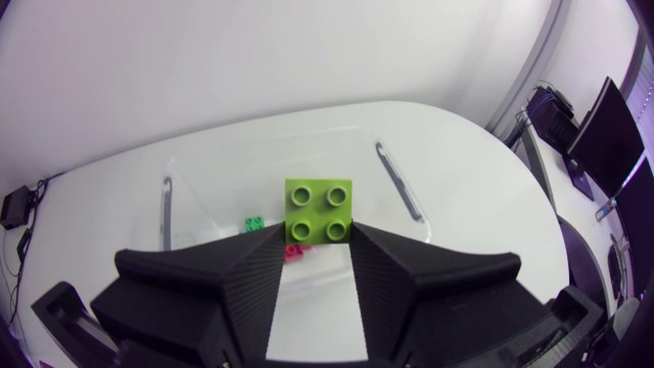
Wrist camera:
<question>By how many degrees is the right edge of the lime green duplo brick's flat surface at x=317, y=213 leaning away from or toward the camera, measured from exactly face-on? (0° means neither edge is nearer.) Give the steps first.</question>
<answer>Normal (right, down, forward): x=0.07, y=0.03, z=-1.00
Result: 2° away from the camera</answer>
